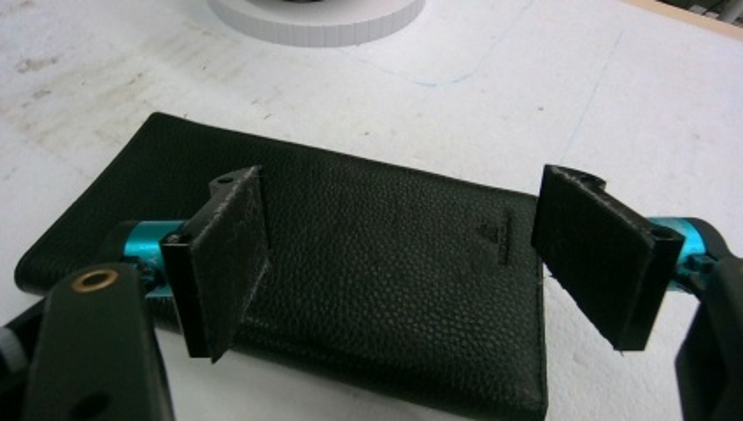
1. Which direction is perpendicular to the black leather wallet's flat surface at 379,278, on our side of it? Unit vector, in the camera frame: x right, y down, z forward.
[0.05, -0.58, -0.81]
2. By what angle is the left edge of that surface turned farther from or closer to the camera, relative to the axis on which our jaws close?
2 deg closer.
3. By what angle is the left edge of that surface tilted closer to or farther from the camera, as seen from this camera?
4 deg closer.
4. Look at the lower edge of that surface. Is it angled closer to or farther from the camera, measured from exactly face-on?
Closer.
